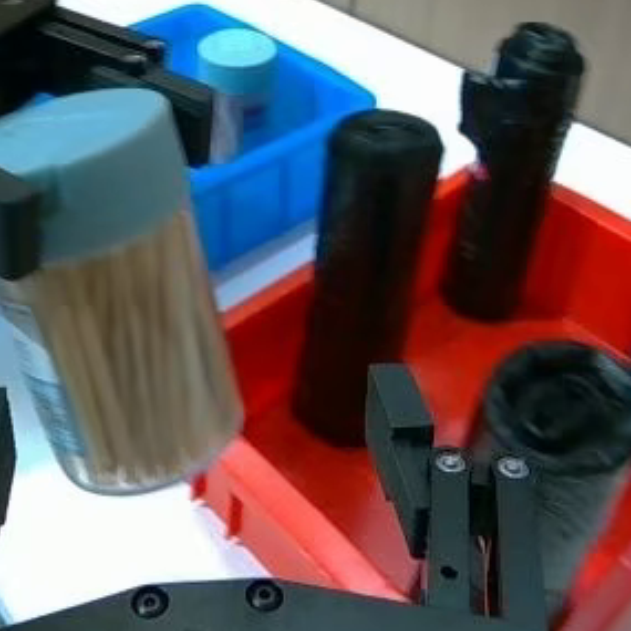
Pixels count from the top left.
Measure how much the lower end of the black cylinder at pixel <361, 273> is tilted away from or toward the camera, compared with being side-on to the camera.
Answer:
away from the camera by 41 deg
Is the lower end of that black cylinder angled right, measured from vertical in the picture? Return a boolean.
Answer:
false
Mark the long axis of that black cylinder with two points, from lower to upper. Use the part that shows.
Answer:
<322, 440> and <399, 112>
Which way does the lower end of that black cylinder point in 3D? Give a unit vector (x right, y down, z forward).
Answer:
(-0.16, 0.72, 0.68)
